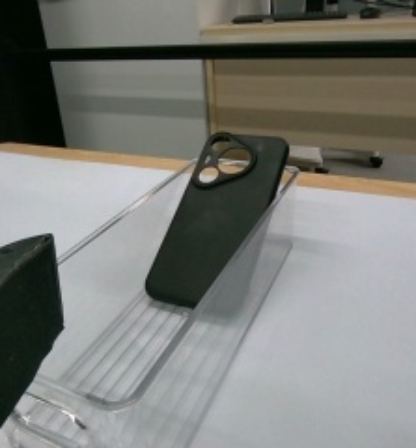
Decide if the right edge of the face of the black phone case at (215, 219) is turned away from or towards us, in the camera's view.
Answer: Towards.
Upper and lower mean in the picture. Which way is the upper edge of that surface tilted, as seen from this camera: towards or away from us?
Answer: Away.
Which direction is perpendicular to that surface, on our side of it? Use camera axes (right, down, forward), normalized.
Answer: x=-0.25, y=-0.53, z=-0.81
